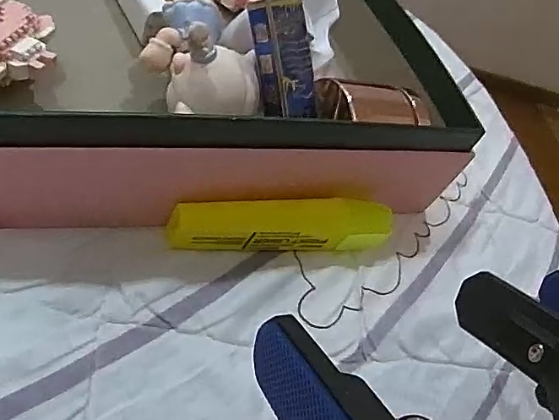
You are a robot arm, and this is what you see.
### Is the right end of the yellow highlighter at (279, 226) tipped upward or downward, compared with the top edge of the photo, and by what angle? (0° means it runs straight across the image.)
Upward by 1 degree.

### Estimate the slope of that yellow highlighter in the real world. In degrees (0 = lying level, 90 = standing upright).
1 degree.

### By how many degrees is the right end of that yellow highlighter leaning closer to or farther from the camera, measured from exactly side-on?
Farther from the camera by 31 degrees.

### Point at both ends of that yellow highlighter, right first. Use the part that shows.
(393, 224) and (164, 227)

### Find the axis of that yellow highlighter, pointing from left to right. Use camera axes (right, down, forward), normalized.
(0.87, 0.01, 0.48)

